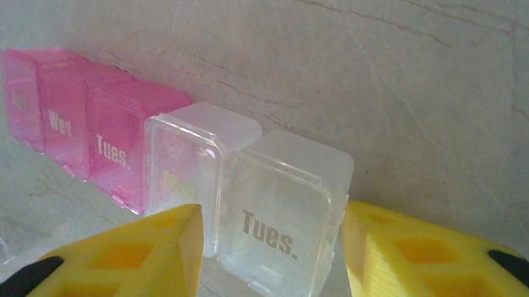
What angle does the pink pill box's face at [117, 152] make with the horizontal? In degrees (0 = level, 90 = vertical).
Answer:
7°
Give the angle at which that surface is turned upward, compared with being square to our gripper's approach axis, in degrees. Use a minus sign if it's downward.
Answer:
19
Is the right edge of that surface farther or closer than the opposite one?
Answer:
closer
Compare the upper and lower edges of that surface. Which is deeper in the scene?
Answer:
lower
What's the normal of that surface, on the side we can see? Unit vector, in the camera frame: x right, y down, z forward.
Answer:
x=-0.44, y=0.26, z=-0.86
